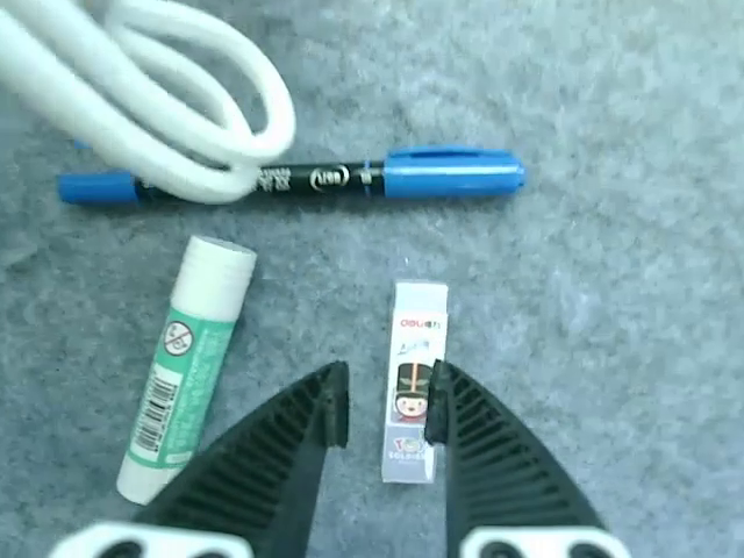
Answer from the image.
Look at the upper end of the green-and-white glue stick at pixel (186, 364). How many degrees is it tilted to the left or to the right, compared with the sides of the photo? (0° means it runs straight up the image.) 17° to the right
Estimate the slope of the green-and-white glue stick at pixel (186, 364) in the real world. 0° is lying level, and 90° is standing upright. 0°
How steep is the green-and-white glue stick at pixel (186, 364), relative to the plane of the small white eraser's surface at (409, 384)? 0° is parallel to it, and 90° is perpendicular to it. 0°
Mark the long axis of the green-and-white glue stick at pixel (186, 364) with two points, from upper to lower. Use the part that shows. (225, 240) and (143, 505)
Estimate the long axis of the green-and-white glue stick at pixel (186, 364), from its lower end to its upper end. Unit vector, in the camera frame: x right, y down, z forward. (0.31, -0.95, -0.07)
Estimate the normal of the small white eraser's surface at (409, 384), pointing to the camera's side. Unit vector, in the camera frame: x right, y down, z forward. (-0.02, 0.06, -1.00)
